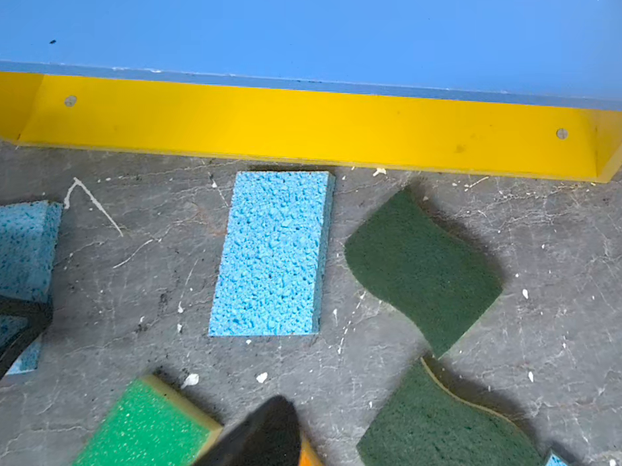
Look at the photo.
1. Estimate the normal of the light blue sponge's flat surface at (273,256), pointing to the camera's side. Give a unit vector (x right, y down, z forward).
x=-0.38, y=-0.20, z=-0.90
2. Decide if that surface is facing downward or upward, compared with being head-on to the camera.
up
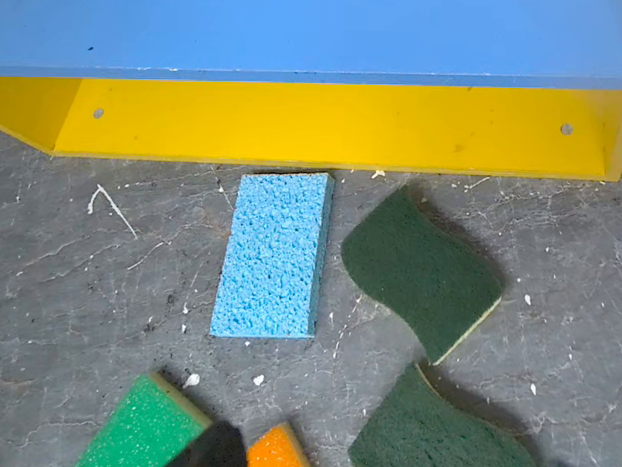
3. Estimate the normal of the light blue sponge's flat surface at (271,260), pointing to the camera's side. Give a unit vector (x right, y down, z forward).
x=-0.39, y=-0.28, z=-0.88
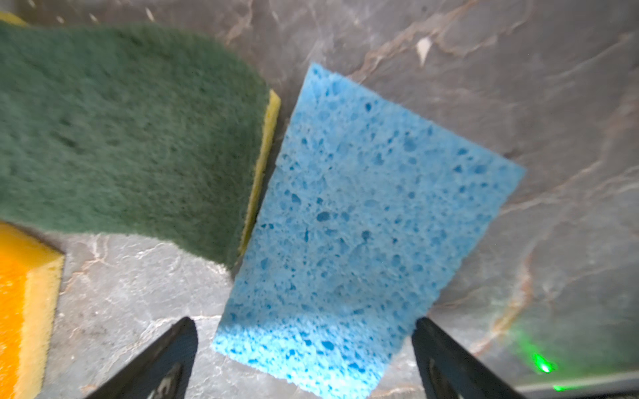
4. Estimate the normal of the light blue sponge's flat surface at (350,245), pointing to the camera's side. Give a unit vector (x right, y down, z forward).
x=-0.04, y=0.29, z=-0.96
